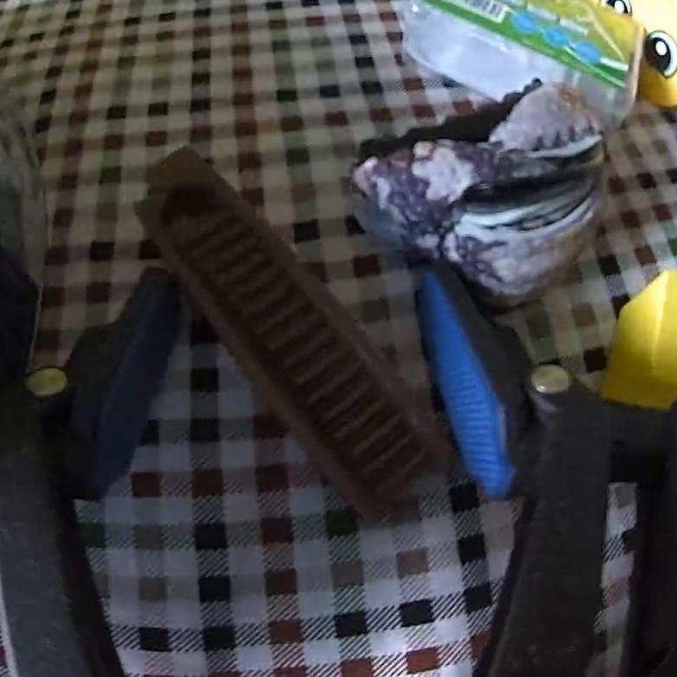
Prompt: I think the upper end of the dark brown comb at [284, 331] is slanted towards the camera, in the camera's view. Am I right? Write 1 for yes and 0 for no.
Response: 0

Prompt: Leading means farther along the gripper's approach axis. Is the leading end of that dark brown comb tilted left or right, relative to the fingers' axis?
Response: left

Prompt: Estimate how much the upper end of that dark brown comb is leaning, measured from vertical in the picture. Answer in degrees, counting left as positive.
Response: 37

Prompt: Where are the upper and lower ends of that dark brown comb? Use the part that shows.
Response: [164, 160] and [413, 492]

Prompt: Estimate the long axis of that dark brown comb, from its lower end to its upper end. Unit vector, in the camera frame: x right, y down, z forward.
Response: x=-0.61, y=-0.78, z=0.18

